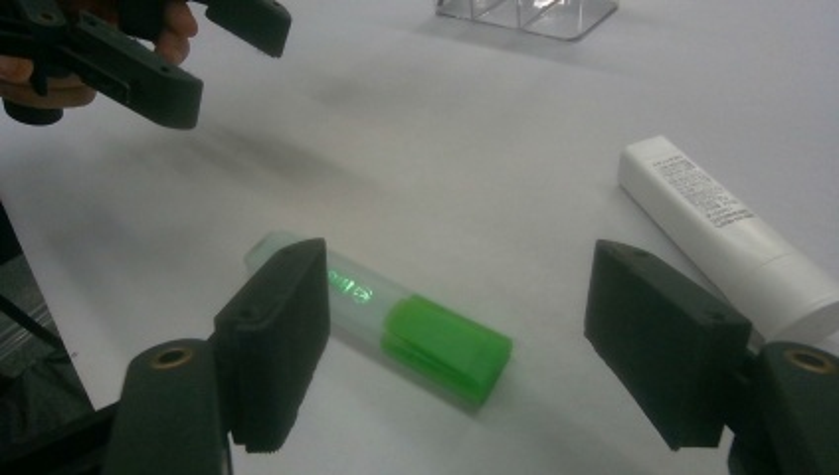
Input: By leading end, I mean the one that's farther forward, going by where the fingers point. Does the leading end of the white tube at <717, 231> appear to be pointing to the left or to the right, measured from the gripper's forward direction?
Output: to the left
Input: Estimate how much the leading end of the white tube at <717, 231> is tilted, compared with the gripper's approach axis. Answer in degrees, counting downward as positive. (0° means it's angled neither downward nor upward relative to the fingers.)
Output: -26
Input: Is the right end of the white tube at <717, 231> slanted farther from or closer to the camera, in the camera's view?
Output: closer to the camera
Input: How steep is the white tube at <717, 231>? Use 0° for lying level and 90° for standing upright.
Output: 3°
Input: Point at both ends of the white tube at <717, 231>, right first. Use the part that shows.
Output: <826, 337> and <630, 145>
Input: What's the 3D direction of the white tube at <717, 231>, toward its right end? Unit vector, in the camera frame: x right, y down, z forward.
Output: x=0.19, y=0.68, z=-0.71
